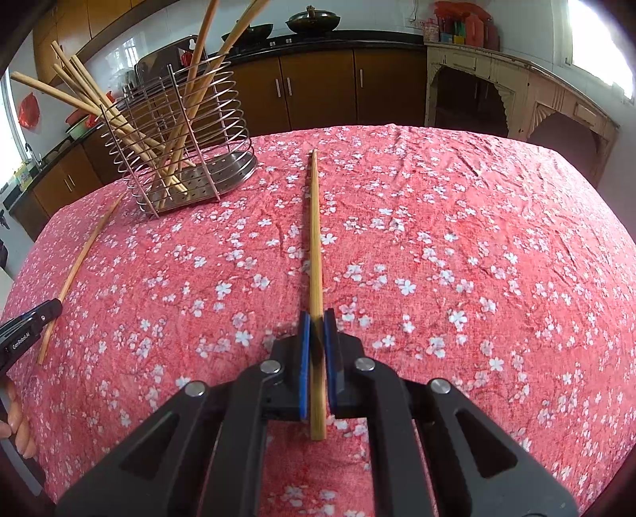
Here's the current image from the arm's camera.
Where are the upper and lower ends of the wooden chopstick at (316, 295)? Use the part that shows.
(313, 148) and (319, 440)
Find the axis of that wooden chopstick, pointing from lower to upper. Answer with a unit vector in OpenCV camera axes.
(-0.02, -0.76, 0.65)
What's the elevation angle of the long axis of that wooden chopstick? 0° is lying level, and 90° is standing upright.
0 deg.
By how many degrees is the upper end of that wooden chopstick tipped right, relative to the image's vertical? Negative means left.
-1
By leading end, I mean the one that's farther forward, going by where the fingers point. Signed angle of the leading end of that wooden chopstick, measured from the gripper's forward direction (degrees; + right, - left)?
-1
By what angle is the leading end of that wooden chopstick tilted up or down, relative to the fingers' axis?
Up by 35 deg.
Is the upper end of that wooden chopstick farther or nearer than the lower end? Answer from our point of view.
Farther.
